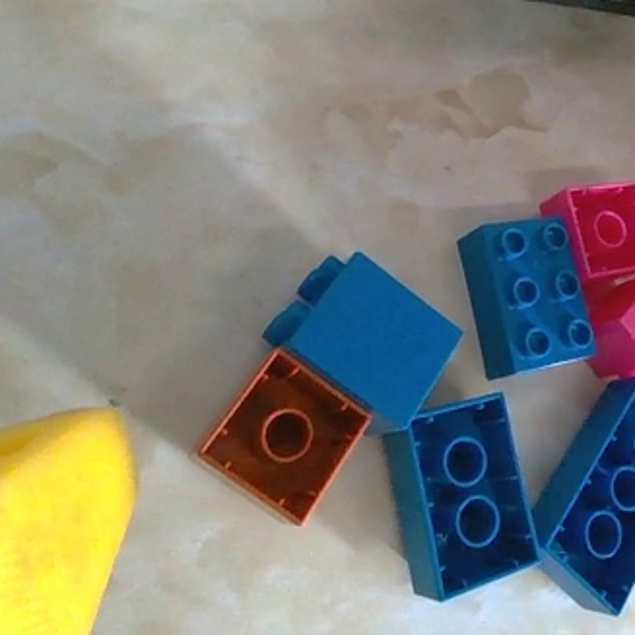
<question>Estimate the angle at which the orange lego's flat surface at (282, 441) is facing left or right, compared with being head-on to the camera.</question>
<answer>7° right</answer>
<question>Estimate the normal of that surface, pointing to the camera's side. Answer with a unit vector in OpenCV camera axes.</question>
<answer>[0.17, -0.28, -0.95]</answer>
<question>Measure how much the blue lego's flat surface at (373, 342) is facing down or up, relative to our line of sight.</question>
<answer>8° up</answer>
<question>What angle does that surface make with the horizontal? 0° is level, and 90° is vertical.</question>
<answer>2°</answer>
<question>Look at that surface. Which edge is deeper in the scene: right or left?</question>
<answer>right</answer>
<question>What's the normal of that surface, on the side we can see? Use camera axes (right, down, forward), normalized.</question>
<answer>[0.21, -0.17, -0.96]</answer>
